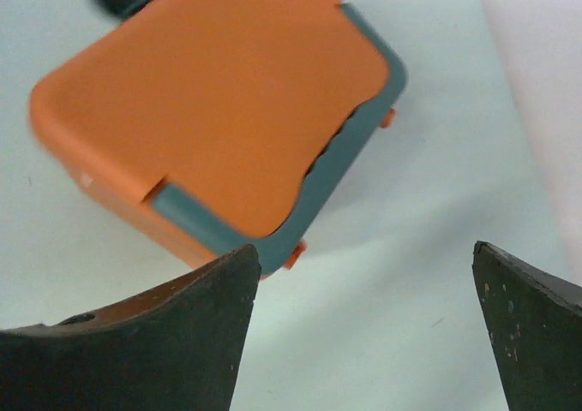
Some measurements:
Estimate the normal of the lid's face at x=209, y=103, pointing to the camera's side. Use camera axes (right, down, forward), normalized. [0.32, -0.18, -0.93]
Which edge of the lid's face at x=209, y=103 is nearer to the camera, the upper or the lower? lower
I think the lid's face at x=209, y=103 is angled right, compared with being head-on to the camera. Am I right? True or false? true
